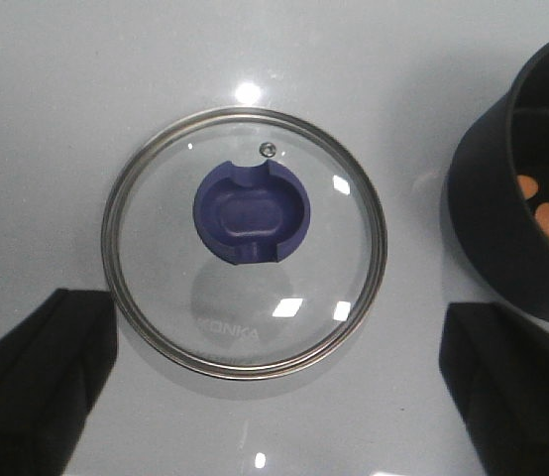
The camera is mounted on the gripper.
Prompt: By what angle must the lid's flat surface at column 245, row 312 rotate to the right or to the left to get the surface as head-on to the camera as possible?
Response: Turn it 2 degrees left

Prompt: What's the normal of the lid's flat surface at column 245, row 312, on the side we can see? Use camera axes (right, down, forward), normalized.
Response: (0.09, -0.23, -0.97)

